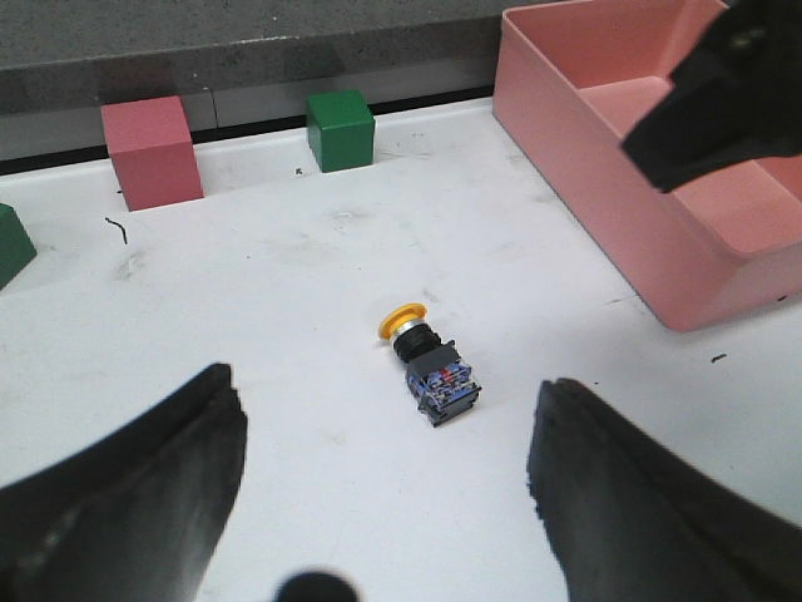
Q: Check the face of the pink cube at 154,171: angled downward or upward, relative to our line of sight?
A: Down.
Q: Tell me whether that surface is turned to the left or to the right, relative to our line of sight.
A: Right.
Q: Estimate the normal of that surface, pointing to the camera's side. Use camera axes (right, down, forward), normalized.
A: x=0.37, y=0.77, z=-0.51
